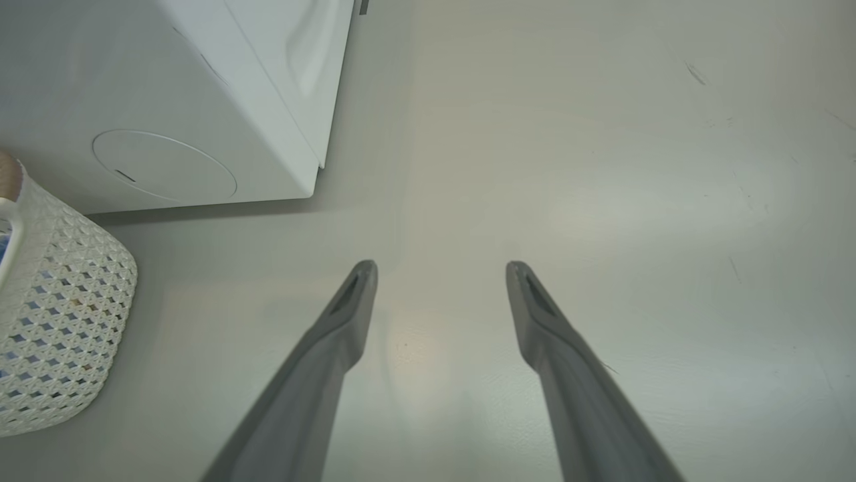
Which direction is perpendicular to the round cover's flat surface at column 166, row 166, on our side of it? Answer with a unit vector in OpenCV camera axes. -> x=0.03, y=0.90, z=-0.43
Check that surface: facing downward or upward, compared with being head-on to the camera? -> Downward.
